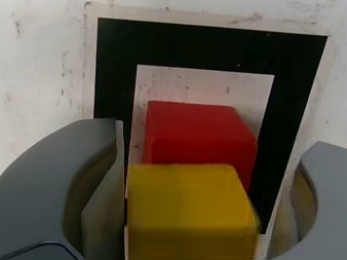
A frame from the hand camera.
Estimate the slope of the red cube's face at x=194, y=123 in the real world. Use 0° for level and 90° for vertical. 89 degrees
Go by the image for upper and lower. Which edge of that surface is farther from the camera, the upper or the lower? upper
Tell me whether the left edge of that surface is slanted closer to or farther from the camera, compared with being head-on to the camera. closer
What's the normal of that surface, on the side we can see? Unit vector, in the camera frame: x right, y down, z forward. x=0.10, y=-0.92, z=-0.39
